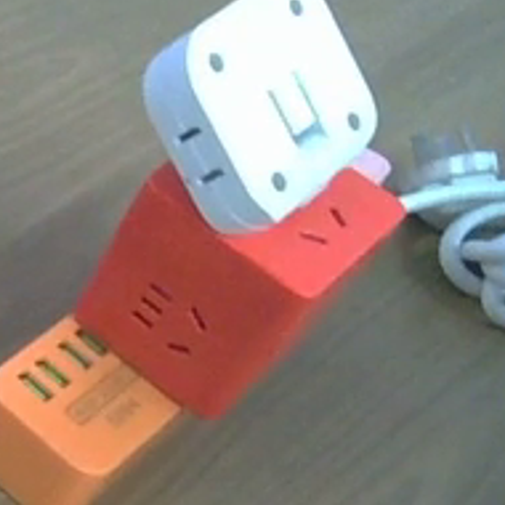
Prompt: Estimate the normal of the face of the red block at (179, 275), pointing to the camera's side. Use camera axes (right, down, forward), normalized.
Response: [-0.46, 0.39, -0.80]

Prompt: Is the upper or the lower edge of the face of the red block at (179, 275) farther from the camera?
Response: lower

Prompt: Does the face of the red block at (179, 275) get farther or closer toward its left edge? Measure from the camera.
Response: farther

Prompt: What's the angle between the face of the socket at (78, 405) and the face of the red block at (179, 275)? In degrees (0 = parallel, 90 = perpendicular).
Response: 89 deg

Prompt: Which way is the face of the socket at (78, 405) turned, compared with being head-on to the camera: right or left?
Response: right

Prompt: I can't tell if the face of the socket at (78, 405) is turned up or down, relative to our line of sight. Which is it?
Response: up

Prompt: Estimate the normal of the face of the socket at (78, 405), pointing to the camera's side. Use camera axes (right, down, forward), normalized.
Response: [0.46, -0.68, -0.57]

